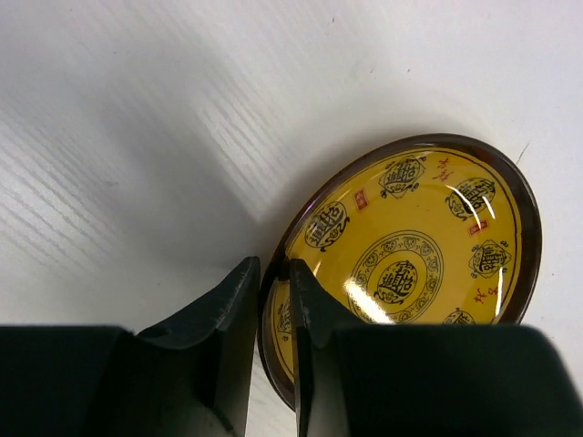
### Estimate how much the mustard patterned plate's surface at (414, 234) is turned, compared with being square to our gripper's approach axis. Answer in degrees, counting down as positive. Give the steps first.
Normal (right, down, forward): x=0.29, y=0.29, z=-0.91
Fingers: x=0.00, y=-0.76, z=0.65
Result: -32

